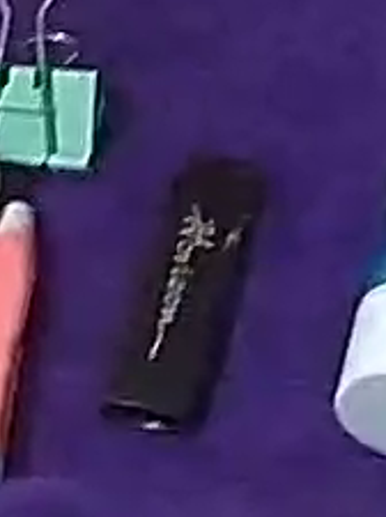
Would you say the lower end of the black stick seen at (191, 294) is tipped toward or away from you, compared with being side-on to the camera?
Toward me
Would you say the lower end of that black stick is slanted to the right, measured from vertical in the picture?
No
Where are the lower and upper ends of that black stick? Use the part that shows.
(152, 431) and (230, 157)
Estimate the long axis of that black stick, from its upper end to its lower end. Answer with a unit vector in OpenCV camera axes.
x=-0.23, y=0.78, z=-0.58
